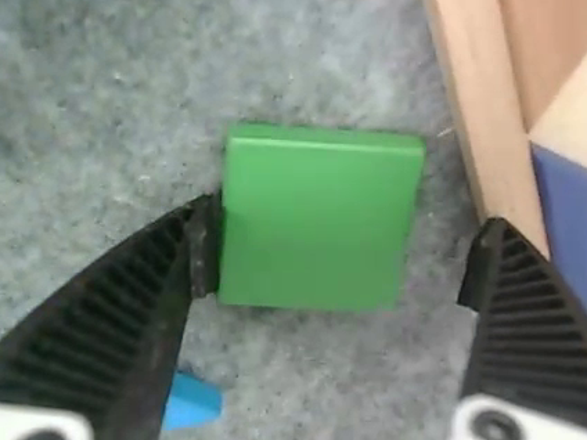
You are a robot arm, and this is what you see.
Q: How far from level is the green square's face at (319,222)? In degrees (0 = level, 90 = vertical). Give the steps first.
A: Normal (right, down, forward): [0.09, 0.51, -0.86]
Up: [0.10, 0.50, -0.86]
Result: 1 degree
